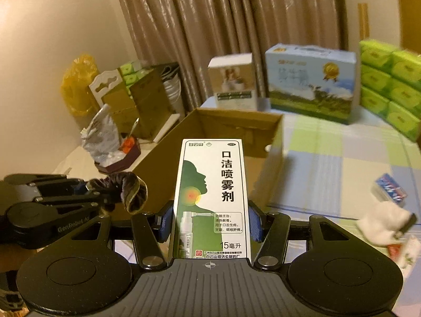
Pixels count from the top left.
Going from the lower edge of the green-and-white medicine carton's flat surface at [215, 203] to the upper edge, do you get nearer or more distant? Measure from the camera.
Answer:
More distant
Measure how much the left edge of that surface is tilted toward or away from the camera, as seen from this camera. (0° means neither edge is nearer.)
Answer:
Away by 1 degree
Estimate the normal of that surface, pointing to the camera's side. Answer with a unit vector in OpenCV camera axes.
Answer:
x=-0.04, y=-0.63, z=-0.77
